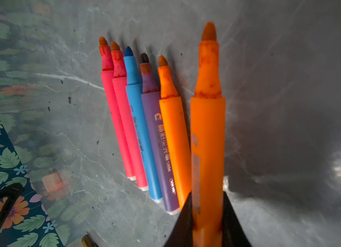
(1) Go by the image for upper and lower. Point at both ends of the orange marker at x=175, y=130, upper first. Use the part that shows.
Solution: x=163, y=55 and x=188, y=206
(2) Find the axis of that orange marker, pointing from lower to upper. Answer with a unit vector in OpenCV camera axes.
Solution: x=-0.17, y=-0.97, z=-0.15
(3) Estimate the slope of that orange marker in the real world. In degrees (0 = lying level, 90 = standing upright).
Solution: 3°
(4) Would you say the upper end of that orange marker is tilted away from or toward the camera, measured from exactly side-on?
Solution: Toward
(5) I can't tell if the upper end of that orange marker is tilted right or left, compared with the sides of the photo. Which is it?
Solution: Left
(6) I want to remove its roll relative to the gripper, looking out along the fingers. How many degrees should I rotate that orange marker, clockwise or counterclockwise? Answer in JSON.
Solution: {"turn": "clockwise", "degrees": 8}
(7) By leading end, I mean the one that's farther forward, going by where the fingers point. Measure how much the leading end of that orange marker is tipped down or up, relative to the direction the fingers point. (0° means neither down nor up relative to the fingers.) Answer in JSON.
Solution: {"direction": "up", "degrees": 73}
